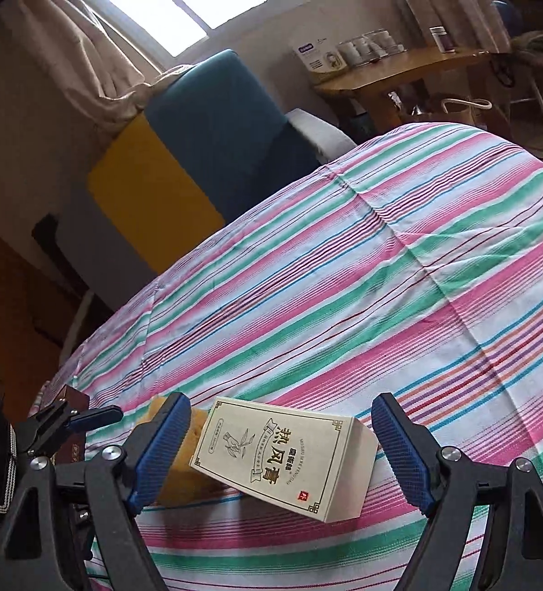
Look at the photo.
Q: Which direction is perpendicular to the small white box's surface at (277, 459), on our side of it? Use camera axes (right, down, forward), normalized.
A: [-0.55, -0.57, -0.61]
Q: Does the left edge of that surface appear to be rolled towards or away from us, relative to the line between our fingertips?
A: Away.
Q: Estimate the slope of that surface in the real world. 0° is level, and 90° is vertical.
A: 0 degrees.
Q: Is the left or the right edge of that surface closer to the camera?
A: Right.
